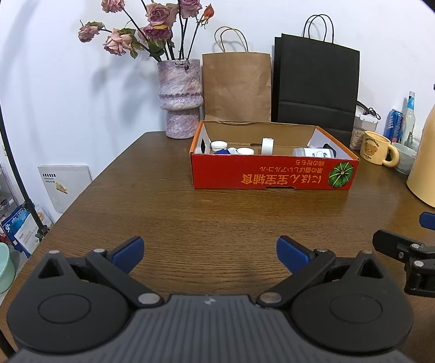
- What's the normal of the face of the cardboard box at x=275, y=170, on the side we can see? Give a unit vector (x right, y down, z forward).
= [-0.01, 0.56, -0.83]
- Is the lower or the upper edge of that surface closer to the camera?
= Upper.
